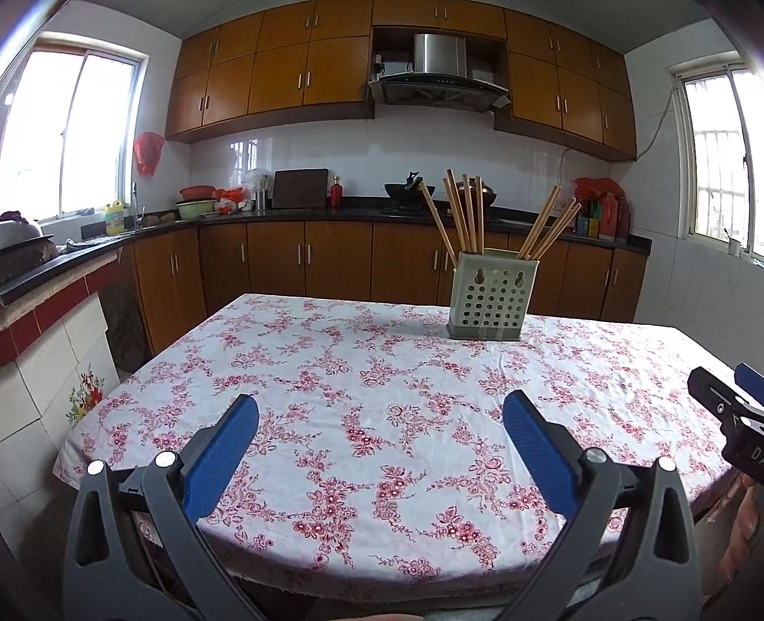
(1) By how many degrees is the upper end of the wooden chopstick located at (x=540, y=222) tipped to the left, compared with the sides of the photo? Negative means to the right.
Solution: -27
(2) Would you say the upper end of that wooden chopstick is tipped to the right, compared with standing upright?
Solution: yes
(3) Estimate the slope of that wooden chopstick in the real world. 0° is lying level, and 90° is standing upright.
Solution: 69 degrees
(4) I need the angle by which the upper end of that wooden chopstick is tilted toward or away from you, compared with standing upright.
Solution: 6 degrees toward me
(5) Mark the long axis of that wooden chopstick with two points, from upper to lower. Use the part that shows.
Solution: (x=558, y=185) and (x=520, y=259)
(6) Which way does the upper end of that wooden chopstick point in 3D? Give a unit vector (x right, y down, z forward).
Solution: (0.31, -0.76, -0.57)
